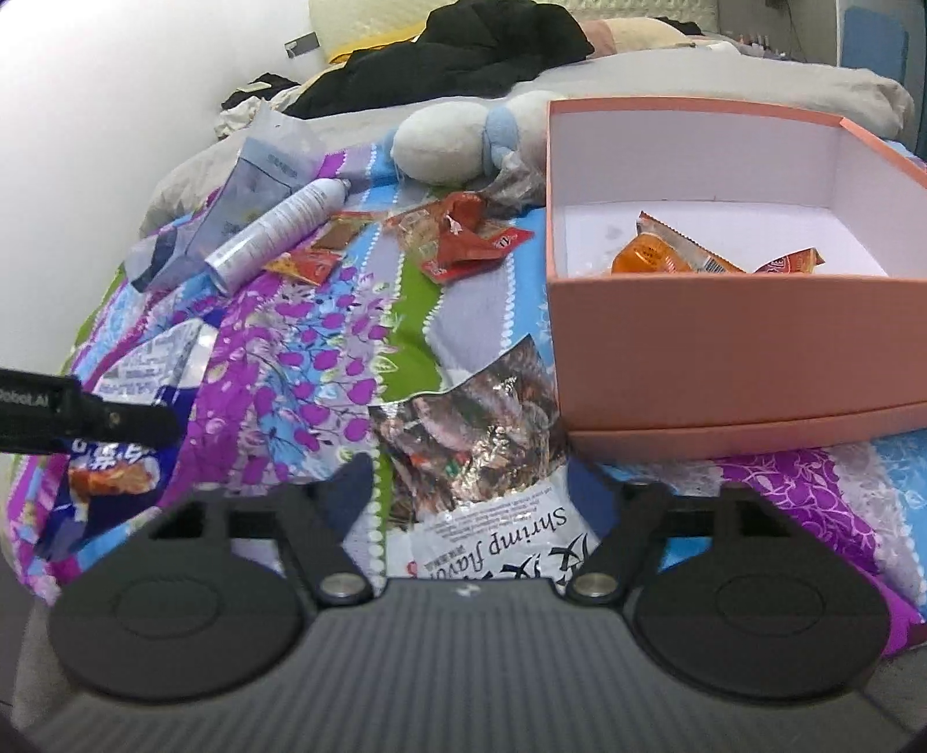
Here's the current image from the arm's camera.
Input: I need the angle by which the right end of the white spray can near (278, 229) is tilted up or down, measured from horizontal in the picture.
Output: 36 degrees up
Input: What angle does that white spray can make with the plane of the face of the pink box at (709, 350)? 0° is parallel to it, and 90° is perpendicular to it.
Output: 67 degrees
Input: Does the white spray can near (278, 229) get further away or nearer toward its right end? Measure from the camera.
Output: further away
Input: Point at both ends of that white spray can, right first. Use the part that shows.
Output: (347, 182) and (212, 281)
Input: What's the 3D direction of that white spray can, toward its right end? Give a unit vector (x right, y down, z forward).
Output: x=0.55, y=-0.69, z=0.47
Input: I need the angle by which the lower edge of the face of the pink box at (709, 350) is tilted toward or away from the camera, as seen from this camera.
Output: 46 degrees away
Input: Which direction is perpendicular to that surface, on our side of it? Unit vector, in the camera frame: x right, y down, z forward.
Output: x=-0.18, y=0.74, z=-0.64
